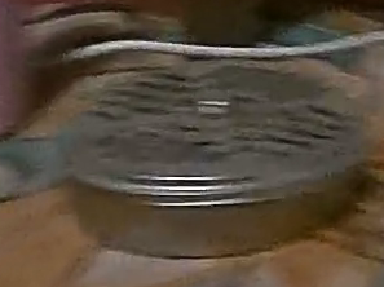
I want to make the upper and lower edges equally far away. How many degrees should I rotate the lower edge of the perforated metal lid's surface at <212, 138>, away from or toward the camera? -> turn it away from the camera by 61 degrees
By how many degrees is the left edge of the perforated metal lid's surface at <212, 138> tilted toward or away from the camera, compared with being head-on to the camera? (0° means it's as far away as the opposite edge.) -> toward by 4 degrees
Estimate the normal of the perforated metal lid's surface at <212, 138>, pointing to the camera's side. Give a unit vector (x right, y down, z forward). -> x=0.01, y=-0.87, z=-0.49
